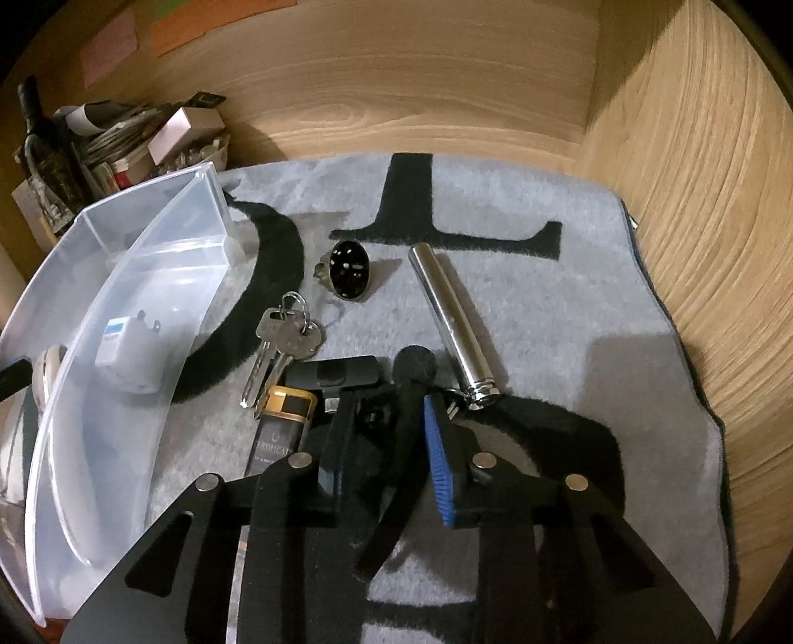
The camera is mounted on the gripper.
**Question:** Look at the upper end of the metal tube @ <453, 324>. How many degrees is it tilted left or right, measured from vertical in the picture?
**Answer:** 23 degrees left.

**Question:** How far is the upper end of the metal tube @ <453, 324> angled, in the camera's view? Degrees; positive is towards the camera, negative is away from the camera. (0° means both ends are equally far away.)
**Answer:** -36

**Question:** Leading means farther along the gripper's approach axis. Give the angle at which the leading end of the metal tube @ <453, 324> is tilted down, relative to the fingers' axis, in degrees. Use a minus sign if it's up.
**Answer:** -38

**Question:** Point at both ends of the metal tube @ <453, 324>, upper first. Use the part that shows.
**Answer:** <417, 244> and <486, 406>

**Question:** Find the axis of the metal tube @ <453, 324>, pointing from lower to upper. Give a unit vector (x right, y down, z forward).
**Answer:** [-0.23, -0.77, 0.60]

